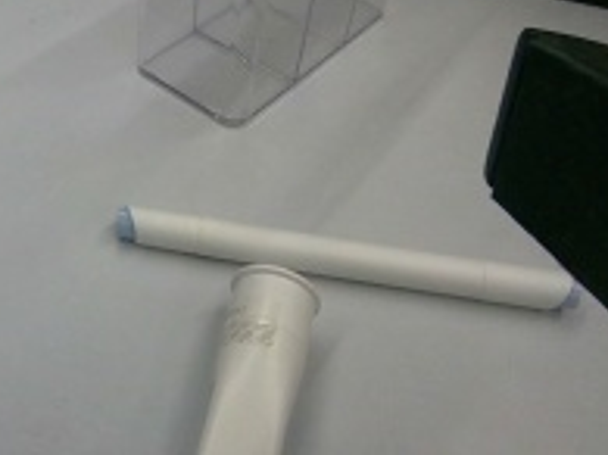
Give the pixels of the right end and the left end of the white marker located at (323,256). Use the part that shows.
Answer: (575,294) and (116,225)
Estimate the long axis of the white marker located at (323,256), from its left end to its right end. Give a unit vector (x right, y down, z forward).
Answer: [0.98, 0.12, 0.14]
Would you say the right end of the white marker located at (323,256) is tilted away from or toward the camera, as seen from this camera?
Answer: away from the camera
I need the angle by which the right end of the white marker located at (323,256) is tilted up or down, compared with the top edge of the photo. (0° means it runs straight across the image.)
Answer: 9° down
